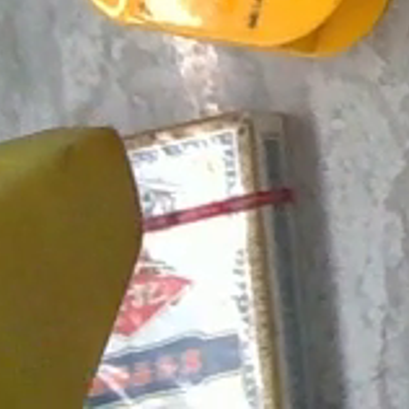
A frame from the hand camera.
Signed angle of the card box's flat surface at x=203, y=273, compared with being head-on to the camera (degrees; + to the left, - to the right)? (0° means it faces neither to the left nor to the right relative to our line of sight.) 22
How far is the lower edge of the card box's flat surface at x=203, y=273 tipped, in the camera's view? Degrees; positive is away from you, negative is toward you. 6
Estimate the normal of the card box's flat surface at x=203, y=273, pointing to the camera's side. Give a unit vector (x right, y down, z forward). [-0.38, 0.04, -0.93]
